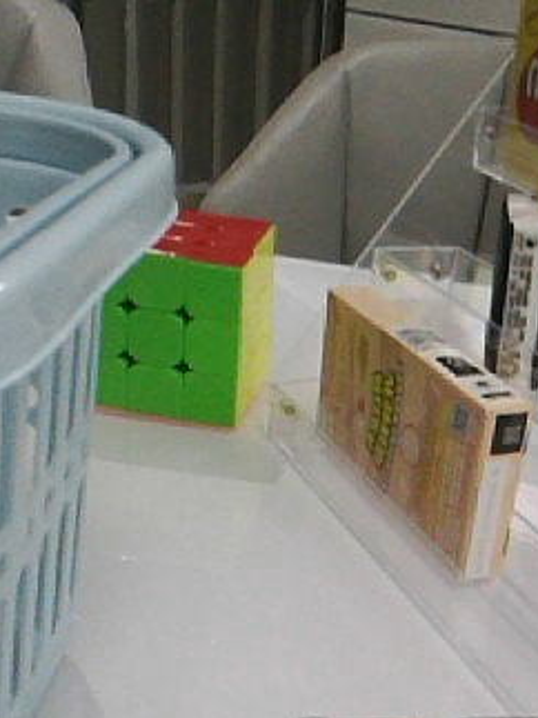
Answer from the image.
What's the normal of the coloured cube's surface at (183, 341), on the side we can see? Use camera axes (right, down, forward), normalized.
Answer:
x=-0.19, y=0.36, z=-0.91
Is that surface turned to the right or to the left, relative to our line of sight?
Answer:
To the left.
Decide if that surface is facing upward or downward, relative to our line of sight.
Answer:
Downward.
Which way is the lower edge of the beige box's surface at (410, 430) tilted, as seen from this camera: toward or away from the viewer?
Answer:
Away from the viewer.
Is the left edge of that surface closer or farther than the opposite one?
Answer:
Farther.
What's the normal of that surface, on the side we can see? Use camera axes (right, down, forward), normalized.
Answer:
x=-0.92, y=0.07, z=-0.38
